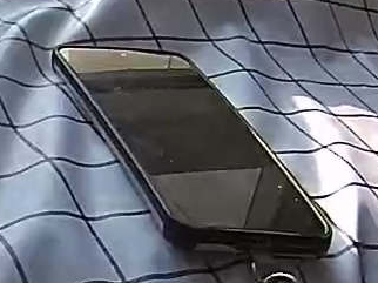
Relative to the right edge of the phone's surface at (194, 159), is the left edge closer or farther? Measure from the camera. Closer.
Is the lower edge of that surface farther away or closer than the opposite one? Closer.
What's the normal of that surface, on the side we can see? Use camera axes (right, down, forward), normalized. [0.20, -0.87, -0.46]
